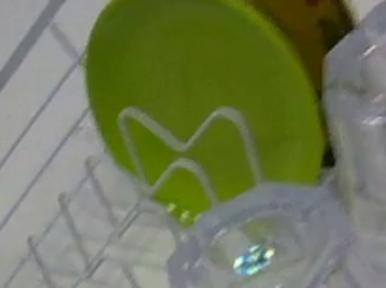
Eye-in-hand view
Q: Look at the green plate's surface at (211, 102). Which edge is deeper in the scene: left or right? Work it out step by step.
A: Normal (right, down, forward): (-0.64, 0.43, -0.64)
Result: the left edge
